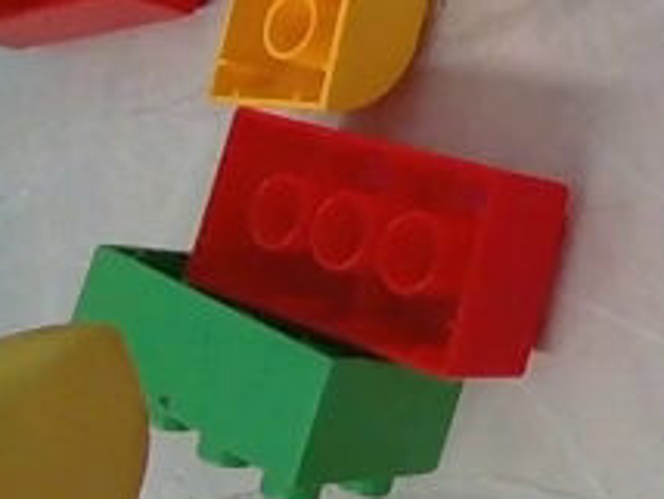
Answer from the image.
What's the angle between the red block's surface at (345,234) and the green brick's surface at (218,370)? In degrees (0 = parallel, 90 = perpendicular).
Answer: 4 degrees
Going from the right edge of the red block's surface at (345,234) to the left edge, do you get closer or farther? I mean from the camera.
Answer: farther
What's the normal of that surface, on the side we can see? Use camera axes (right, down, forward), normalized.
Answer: [-0.67, -0.12, -0.73]
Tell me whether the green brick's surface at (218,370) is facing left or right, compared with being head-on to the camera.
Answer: left
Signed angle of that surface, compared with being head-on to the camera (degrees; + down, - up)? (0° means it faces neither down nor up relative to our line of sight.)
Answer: -2
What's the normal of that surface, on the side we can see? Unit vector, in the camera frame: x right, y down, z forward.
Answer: [-0.72, -0.08, -0.69]
